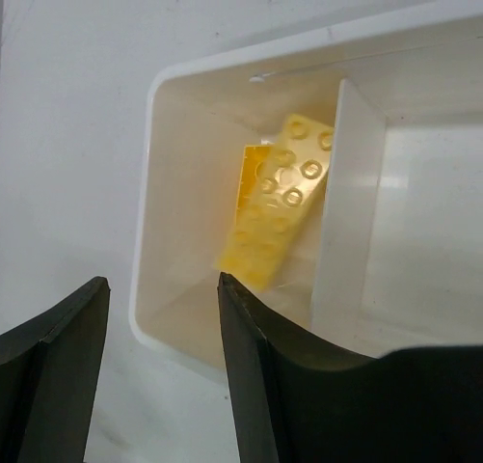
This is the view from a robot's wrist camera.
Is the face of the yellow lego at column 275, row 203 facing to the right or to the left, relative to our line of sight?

To the left.

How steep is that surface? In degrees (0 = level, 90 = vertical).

3 deg.

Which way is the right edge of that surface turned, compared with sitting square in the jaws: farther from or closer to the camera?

Closer to the camera.

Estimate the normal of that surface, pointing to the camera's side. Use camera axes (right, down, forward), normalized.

x=-0.54, y=0.02, z=-0.84

